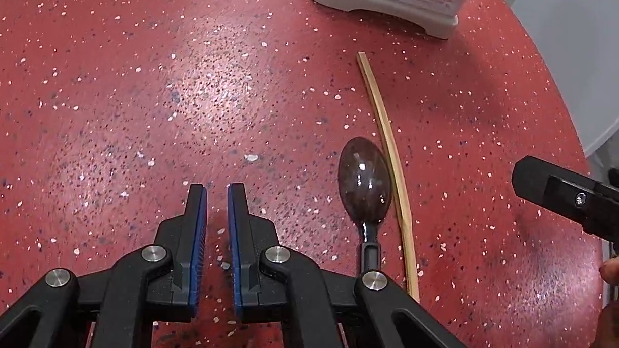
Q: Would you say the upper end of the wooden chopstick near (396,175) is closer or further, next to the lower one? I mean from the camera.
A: Further.
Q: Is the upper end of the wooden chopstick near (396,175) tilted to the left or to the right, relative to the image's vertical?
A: To the left.
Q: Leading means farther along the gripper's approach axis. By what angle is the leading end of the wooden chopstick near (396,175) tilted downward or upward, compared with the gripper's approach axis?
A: 40° upward.
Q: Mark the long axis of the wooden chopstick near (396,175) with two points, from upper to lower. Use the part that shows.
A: (361,51) and (413,303)
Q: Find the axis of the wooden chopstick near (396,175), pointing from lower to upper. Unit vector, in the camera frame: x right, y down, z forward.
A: [-0.10, -0.92, 0.39]
